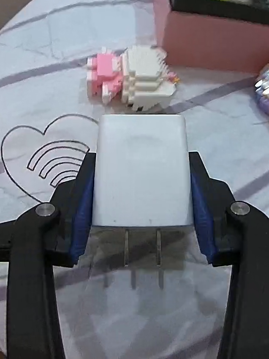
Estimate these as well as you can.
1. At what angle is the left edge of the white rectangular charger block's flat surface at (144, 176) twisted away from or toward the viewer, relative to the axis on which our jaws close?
Toward by 1 degree.
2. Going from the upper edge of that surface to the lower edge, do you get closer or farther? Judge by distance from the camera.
Closer.
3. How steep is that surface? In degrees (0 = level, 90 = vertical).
7 degrees.
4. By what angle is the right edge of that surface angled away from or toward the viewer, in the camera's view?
Away by 3 degrees.
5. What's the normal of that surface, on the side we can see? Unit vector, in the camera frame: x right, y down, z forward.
(0.01, -0.26, -0.96)
